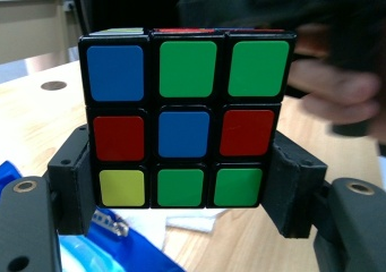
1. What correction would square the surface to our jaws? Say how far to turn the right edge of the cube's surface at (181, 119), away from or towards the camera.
0°
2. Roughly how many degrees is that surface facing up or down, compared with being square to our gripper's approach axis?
Down by 4°
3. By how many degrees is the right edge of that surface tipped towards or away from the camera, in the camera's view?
Away from the camera by 8°
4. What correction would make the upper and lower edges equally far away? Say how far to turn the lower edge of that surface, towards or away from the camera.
Turn it towards the camera by 19°
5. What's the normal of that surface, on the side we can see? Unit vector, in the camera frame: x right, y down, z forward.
[0.16, 0.39, -0.91]
